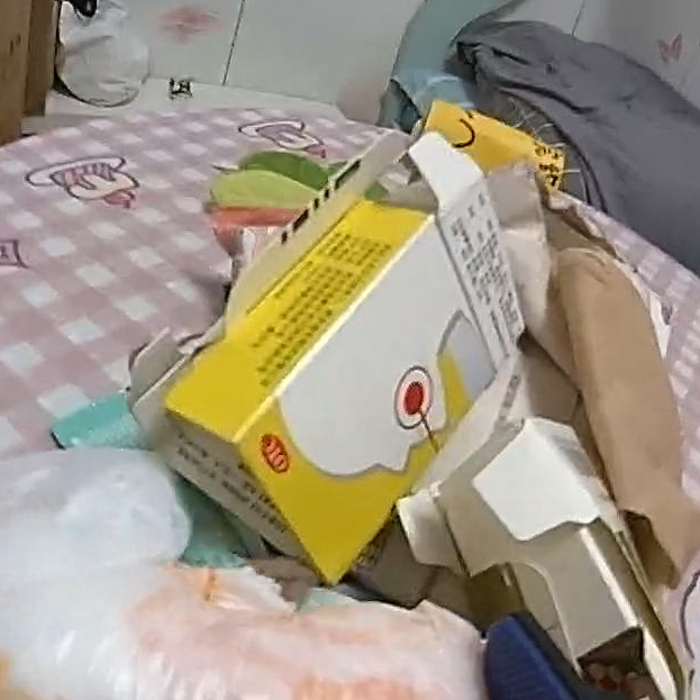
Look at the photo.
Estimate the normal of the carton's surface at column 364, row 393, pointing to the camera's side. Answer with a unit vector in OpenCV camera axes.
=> x=0.72, y=0.13, z=-0.68
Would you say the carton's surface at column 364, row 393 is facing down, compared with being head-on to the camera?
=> Yes.
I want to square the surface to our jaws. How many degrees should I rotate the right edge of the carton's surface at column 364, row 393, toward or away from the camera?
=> Turn it 33 degrees toward the camera.
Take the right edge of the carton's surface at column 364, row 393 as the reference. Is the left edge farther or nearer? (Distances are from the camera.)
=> Nearer.
